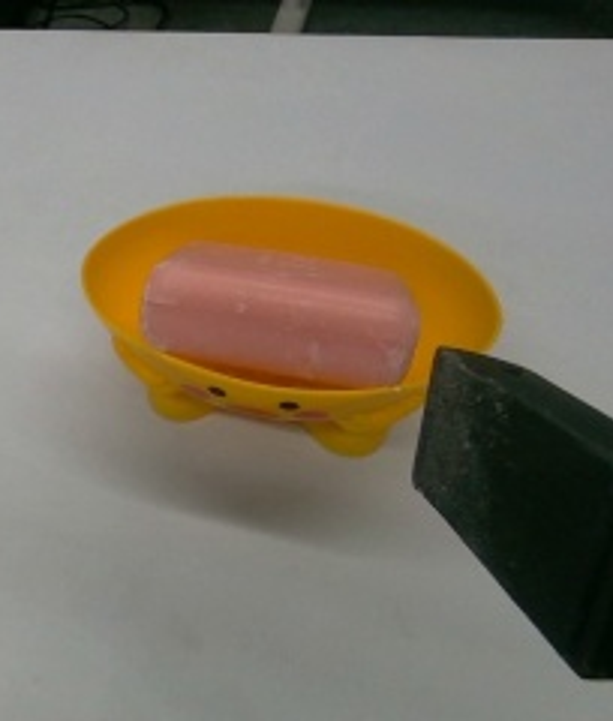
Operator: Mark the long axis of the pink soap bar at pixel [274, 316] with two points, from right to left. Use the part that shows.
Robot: [414, 345] and [145, 289]
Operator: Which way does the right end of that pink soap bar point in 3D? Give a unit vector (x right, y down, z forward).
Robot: (0.97, 0.22, 0.01)
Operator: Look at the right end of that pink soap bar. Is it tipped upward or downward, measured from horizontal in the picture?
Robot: Downward
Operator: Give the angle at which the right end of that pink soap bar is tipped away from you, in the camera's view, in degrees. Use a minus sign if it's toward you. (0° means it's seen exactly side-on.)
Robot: -3
